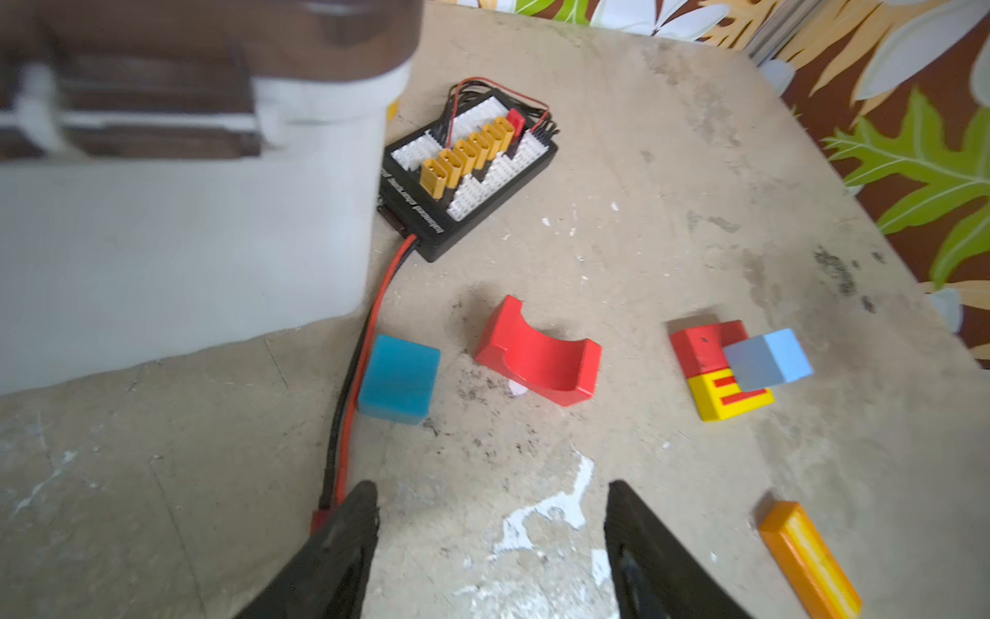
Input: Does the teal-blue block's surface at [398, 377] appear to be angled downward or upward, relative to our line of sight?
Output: up
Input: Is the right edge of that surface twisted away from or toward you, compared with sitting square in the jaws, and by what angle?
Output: 18 degrees away
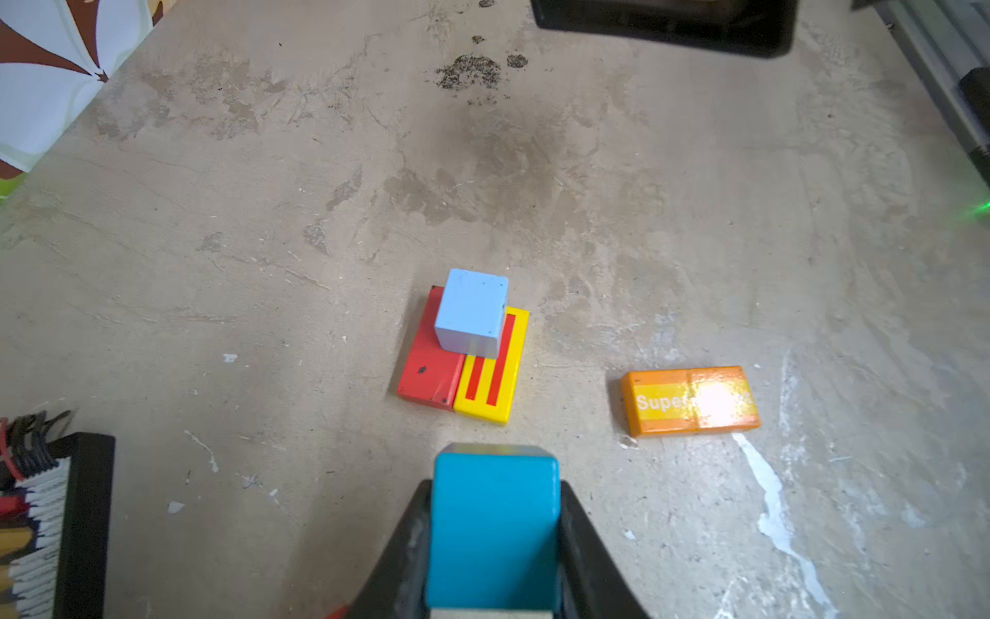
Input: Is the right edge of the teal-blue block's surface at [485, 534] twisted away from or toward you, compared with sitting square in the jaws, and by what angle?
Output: 0 degrees
